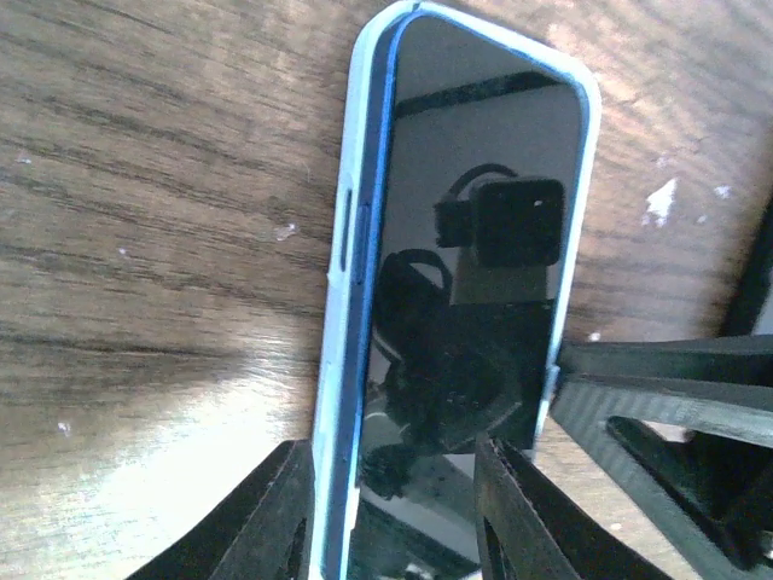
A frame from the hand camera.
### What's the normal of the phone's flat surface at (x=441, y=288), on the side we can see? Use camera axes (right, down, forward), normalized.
x=0.44, y=0.20, z=-0.88

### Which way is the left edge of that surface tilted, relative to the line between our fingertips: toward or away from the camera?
toward the camera

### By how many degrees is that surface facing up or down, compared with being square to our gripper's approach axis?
11° up

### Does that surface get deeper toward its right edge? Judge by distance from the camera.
yes

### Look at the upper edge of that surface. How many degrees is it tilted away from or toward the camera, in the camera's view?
14° toward the camera

